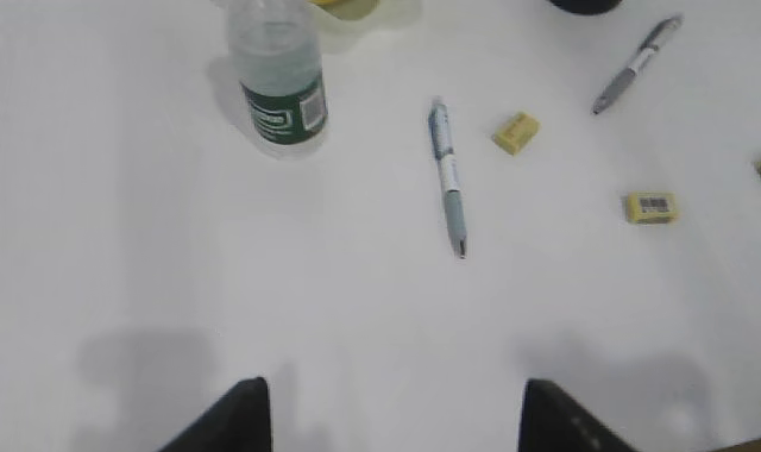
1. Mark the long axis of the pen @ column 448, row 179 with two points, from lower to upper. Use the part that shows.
column 462, row 257 and column 435, row 98
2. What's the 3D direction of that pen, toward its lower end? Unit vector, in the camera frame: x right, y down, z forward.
x=0.09, y=0.87, z=-0.48
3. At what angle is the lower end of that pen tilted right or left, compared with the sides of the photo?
9 degrees right
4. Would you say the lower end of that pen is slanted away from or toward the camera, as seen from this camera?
toward the camera
